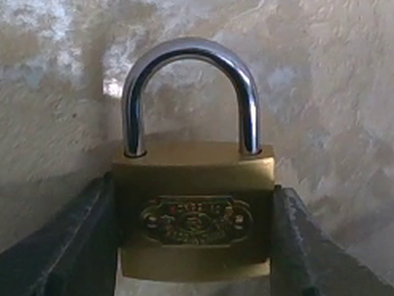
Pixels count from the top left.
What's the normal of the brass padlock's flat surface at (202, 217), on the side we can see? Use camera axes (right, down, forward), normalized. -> [-0.06, 0.43, -0.90]
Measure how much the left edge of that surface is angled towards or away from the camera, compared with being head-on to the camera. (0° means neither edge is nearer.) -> Away by 4 degrees
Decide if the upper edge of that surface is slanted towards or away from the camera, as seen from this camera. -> Towards
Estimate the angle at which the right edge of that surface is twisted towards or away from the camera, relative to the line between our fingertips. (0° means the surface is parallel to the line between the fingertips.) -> Towards by 2 degrees
